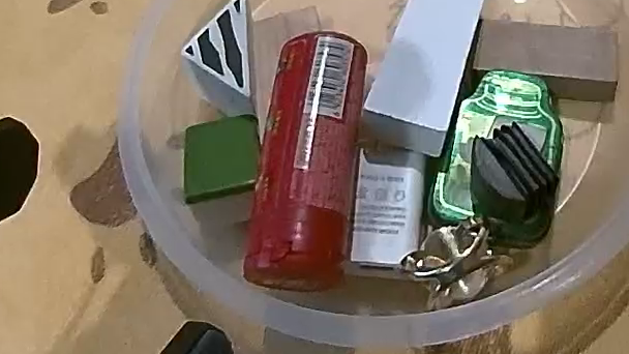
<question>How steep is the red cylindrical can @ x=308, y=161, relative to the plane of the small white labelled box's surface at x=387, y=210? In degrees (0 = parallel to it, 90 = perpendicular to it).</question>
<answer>1 deg.</answer>
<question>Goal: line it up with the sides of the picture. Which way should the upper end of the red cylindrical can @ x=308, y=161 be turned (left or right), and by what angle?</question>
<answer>Turn it 7 deg left.</answer>
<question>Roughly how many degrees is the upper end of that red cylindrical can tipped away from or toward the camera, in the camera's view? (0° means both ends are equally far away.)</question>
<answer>25 deg away.</answer>
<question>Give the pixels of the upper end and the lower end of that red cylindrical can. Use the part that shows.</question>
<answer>x=327, y=31 and x=293, y=291</answer>
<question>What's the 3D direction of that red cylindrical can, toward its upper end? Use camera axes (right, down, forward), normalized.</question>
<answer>[0.11, -0.91, 0.39]</answer>
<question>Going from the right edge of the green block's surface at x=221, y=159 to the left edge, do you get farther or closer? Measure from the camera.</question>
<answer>Farther.</answer>
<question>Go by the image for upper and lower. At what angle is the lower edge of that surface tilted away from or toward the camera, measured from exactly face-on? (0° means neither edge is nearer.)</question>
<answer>47 deg toward.</answer>
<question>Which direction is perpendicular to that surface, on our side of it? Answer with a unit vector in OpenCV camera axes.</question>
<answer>[-0.13, -0.69, -0.71]</answer>
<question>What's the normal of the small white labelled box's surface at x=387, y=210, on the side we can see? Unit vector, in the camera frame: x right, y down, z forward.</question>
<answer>[-0.17, -0.40, -0.90]</answer>
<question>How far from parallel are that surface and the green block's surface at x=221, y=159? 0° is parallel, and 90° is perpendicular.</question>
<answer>20 deg.</answer>
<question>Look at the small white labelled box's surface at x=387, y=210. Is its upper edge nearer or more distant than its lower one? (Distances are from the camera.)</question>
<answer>More distant.</answer>
